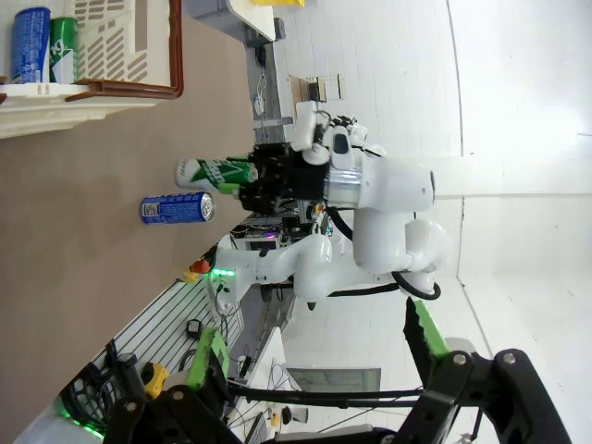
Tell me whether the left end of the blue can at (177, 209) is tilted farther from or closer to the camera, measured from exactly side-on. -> Farther
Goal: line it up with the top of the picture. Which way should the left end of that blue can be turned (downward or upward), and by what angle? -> Turn it 4 degrees up
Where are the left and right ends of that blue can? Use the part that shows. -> (140, 211) and (214, 206)
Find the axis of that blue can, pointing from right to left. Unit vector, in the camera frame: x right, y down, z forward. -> (-0.98, 0.03, 0.18)
